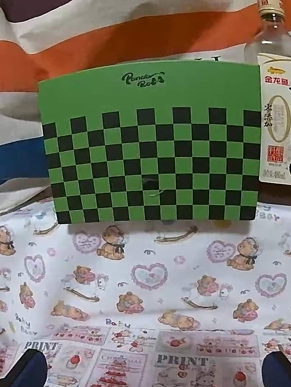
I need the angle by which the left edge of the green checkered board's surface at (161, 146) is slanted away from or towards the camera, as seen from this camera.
3 degrees away from the camera.
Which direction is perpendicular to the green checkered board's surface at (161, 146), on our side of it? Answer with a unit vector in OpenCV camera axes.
[-0.11, 0.27, -0.96]
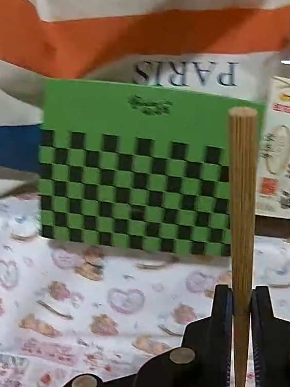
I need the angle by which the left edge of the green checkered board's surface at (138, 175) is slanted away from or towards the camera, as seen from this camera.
6 degrees away from the camera.
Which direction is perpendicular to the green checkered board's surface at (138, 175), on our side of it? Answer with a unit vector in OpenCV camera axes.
[-0.08, 0.30, -0.95]
